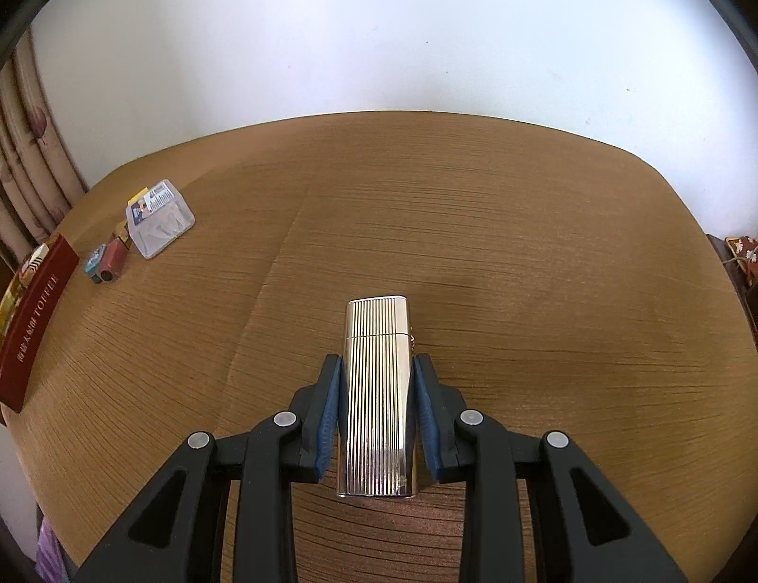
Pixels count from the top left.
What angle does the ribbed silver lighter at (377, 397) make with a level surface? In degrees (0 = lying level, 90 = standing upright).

6 degrees.

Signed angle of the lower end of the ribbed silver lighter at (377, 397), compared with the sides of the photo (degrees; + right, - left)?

0

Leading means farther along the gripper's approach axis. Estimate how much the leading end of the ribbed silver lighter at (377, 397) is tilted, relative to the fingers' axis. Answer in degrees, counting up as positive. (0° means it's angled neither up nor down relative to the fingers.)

44

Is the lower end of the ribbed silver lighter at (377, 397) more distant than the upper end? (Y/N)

N

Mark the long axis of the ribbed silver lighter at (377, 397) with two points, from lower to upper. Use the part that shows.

(378, 497) and (376, 295)

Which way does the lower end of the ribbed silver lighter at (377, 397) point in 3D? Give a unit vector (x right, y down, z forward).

(0.01, 0.86, -0.52)

